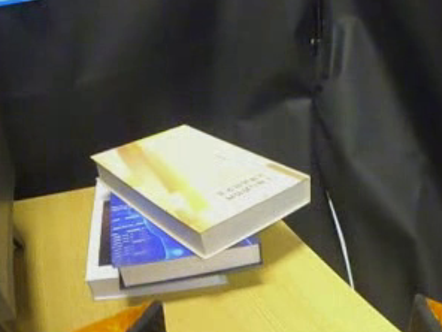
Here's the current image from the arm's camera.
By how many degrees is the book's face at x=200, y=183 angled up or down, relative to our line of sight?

56 deg up

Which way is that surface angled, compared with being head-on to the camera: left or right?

left

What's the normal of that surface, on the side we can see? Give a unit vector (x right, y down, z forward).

(-0.11, -0.85, -0.52)

